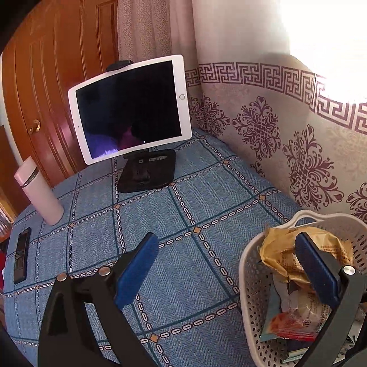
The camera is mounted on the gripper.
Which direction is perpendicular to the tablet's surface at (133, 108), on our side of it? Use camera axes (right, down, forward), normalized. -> (0.08, 0.50, -0.87)
